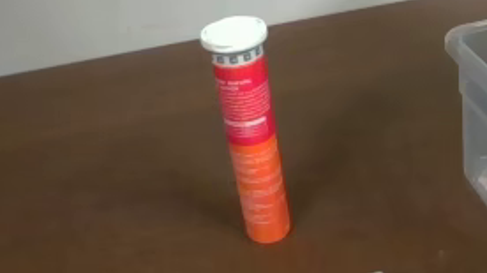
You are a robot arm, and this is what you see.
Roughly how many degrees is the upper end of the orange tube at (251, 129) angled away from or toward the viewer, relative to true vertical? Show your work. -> Ends: upper (232, 17); lower (270, 242)
Axis, lower to upper (right, down, forward): (-0.15, -0.80, -0.59)
Up: (-0.17, -0.82, -0.55)
Result: Toward the viewer by 3 degrees.
